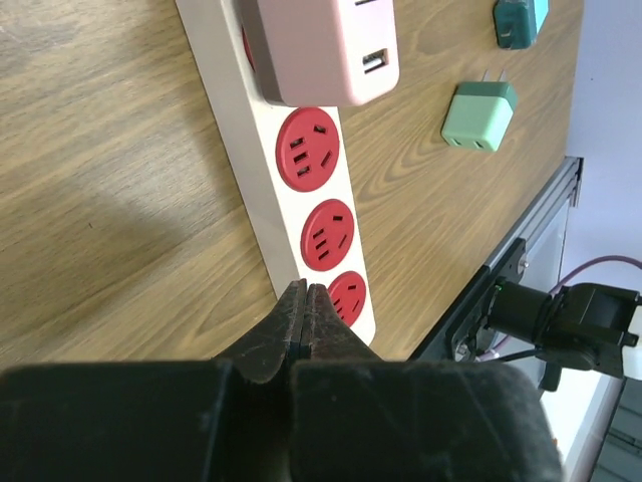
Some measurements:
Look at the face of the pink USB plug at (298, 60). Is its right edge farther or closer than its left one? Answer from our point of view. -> Closer
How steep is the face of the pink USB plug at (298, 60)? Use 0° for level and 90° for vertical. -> 89 degrees
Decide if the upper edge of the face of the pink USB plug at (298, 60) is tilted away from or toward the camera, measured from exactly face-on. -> Toward the camera
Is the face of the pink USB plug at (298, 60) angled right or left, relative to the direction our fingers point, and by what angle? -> 41 degrees left
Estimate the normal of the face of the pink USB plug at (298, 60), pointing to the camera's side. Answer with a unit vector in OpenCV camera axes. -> [-0.66, 0.53, -0.54]
